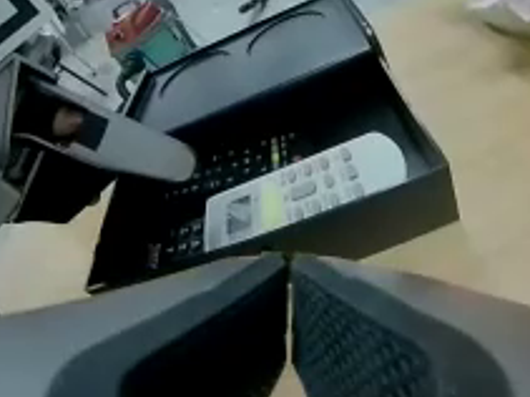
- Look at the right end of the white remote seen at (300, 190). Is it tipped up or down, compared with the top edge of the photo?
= Up
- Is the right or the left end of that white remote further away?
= Left
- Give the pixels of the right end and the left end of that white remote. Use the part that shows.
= (400, 148) and (197, 227)
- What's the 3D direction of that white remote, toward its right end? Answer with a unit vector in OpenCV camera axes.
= x=0.90, y=-0.34, z=-0.29
